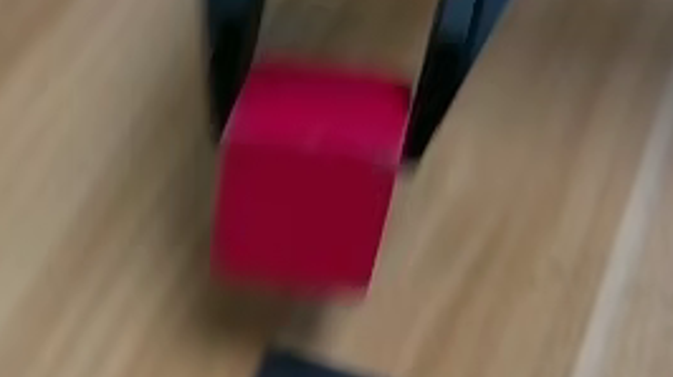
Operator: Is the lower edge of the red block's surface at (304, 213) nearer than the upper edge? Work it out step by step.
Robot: Normal (right, down, forward): (-0.15, 0.43, -0.89)
Result: no
